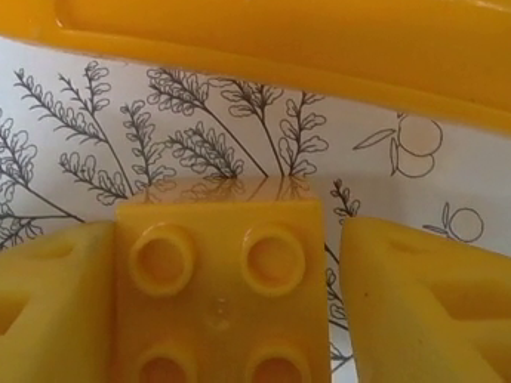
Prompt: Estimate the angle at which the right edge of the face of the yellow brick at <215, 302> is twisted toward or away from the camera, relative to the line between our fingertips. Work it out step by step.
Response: Normal (right, down, forward): x=0.00, y=0.24, z=-0.97
Line between the fingertips: x=1.00, y=-0.02, z=0.05
Result: 3 degrees toward the camera

